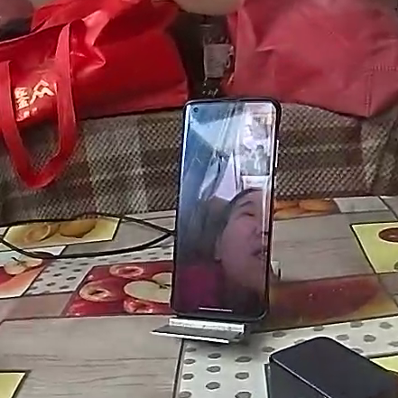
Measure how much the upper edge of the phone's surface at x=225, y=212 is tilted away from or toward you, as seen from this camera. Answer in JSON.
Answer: {"direction": "away", "degrees": 7}
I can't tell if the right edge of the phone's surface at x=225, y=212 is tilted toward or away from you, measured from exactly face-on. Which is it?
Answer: toward
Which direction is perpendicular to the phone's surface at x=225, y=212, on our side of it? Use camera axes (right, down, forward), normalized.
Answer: (-0.36, -0.14, -0.92)
